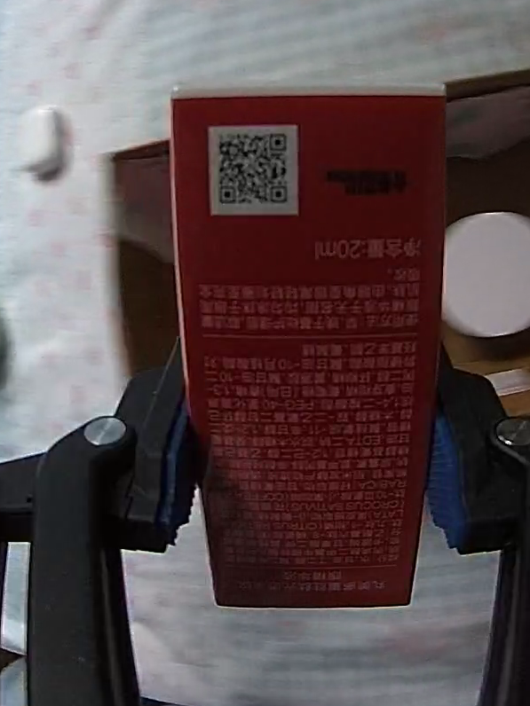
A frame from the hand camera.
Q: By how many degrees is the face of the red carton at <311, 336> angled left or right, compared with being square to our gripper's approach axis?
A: left by 1°
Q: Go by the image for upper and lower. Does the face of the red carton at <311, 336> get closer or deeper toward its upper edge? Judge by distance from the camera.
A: closer
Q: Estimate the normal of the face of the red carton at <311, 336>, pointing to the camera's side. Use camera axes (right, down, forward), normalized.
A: x=-0.08, y=0.39, z=-0.92
